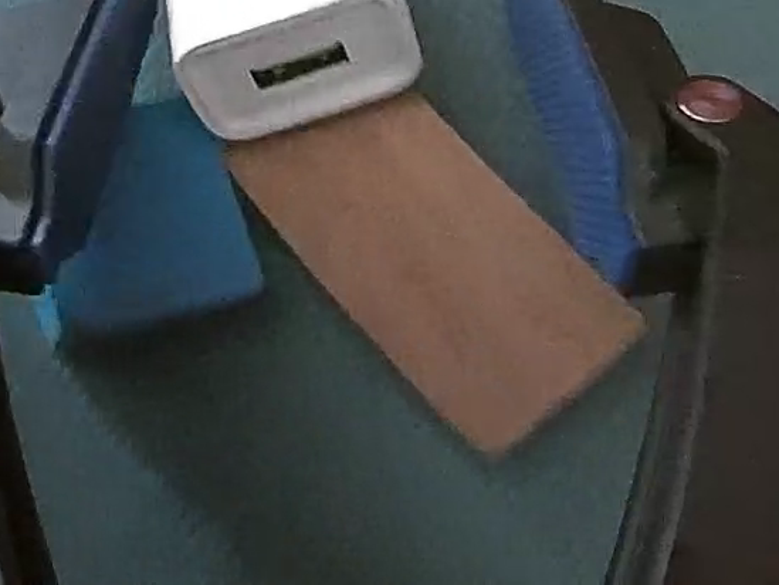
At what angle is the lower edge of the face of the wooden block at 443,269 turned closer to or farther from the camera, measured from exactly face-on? 3 deg closer
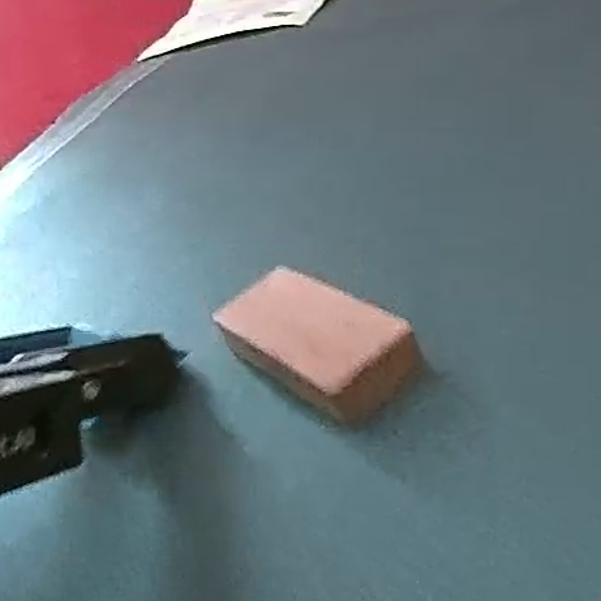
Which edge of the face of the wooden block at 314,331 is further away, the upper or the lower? upper
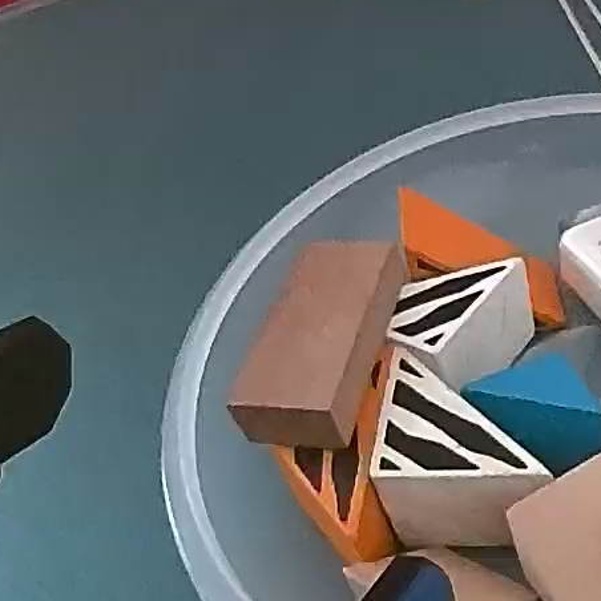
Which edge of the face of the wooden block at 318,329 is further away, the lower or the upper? upper
